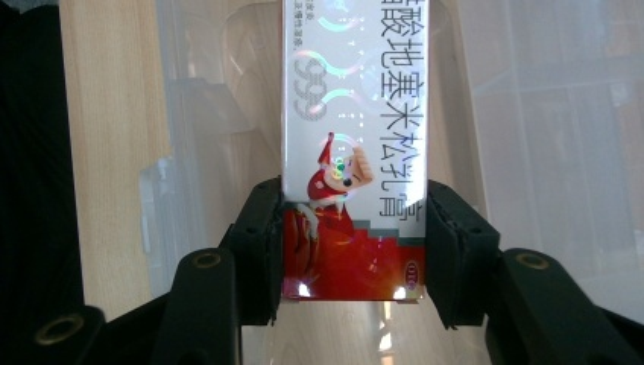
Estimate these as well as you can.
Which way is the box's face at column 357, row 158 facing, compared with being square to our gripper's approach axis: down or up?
Up.

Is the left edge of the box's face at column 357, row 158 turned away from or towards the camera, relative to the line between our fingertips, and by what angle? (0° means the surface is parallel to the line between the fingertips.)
2 degrees away from the camera.

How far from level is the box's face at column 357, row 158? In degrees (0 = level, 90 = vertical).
7 degrees.

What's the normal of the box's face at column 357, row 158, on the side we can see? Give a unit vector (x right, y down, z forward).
[-0.03, 0.02, -1.00]

